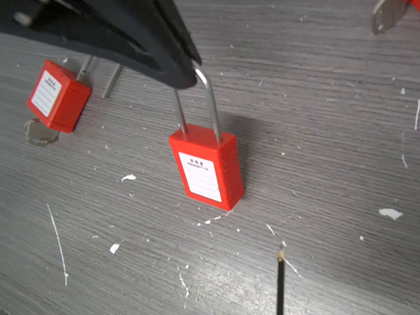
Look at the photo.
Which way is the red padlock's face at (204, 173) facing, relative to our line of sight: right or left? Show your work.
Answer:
Normal (right, down, forward): x=-0.57, y=0.50, z=-0.65
Result: Left
